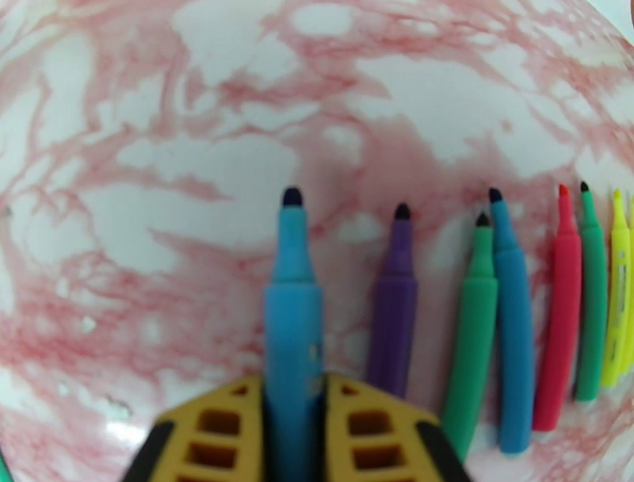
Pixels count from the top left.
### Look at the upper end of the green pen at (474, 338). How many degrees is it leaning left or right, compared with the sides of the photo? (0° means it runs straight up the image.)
8° right

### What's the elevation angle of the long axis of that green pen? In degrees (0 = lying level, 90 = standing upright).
1°

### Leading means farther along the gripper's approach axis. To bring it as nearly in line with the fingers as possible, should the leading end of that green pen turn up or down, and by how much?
turn it 51° down

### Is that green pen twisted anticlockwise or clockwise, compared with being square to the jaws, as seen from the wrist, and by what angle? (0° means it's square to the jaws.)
9° clockwise

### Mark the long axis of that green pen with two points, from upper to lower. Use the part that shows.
(482, 212) and (448, 459)

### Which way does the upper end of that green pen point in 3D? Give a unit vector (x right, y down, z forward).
[0.11, -0.98, 0.16]

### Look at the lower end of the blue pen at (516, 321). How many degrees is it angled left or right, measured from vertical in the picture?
4° right

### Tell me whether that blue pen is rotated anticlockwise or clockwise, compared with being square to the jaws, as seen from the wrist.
anticlockwise

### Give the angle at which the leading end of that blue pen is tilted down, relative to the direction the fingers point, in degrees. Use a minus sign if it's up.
-52

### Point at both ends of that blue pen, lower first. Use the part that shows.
(514, 454) and (493, 187)

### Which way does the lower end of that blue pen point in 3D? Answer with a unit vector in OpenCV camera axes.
[0.16, 0.98, -0.13]

